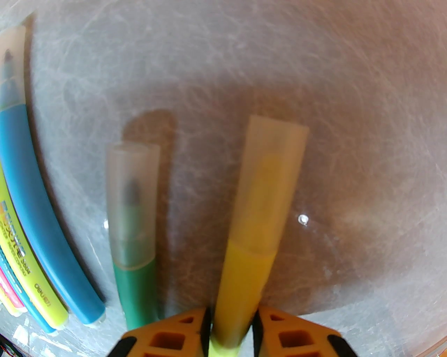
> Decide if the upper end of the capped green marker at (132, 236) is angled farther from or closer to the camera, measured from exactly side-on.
closer to the camera
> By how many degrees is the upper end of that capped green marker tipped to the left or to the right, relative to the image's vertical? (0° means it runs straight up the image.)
3 deg to the left
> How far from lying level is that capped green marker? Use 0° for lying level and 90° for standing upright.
7 deg
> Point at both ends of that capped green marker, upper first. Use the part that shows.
(133, 142) and (142, 329)
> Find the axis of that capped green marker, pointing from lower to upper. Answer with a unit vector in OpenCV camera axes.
x=0.10, y=-0.98, z=-0.17
